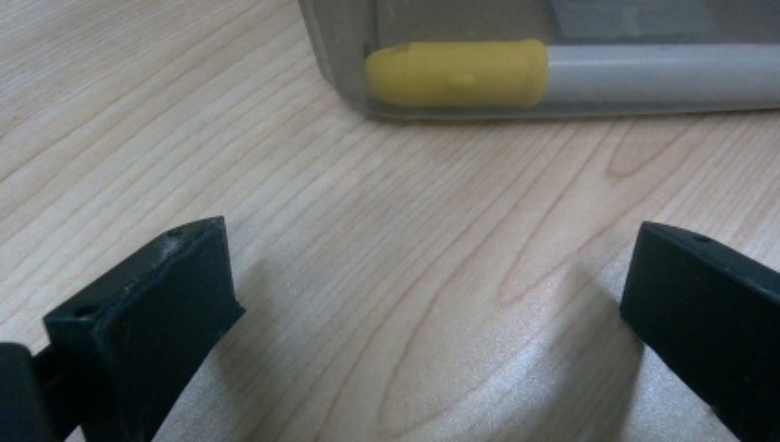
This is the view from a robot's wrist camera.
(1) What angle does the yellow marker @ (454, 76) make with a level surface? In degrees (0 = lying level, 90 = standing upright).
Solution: 3 degrees
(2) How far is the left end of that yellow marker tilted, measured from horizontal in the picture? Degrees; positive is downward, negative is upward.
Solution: 0
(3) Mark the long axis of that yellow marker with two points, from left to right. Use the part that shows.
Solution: (366, 77) and (547, 75)
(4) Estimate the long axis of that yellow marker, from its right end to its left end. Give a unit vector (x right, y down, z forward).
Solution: x=-1.00, y=-0.01, z=0.05
